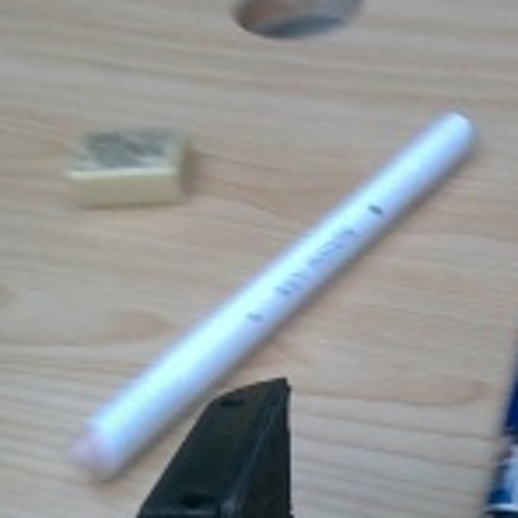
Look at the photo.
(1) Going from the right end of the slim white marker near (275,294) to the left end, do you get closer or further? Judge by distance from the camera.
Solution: closer
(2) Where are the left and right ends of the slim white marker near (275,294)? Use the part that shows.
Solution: (79,464) and (471,124)
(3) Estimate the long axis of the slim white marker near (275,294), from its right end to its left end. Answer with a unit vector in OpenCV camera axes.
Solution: x=-0.69, y=0.57, z=-0.44
